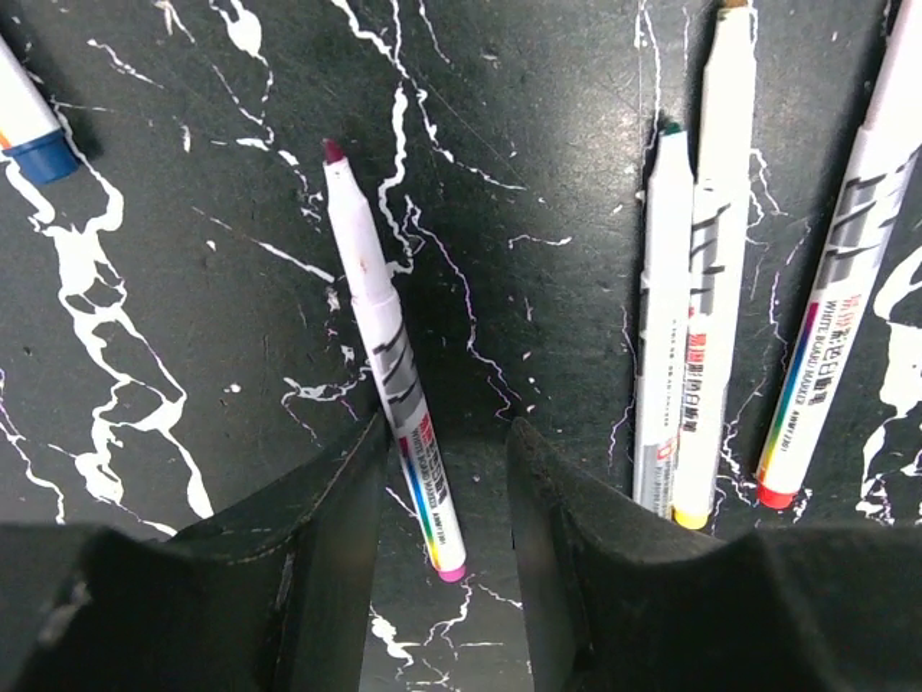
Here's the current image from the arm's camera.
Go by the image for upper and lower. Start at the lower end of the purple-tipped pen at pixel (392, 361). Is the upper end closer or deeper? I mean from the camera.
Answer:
Closer
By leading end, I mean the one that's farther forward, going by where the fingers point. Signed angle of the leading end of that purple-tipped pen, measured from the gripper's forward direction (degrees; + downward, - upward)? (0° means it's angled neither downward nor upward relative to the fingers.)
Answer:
-75
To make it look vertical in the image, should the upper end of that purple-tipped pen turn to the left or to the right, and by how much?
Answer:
Turn it 16 degrees right
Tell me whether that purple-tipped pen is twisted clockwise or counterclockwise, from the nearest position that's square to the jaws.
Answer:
CCW
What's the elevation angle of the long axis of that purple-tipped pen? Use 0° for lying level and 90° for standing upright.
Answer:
0 degrees
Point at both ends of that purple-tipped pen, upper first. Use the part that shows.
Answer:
(327, 140) and (457, 581)
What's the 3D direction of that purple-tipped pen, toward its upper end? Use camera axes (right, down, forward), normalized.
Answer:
(-0.17, -0.81, -0.55)
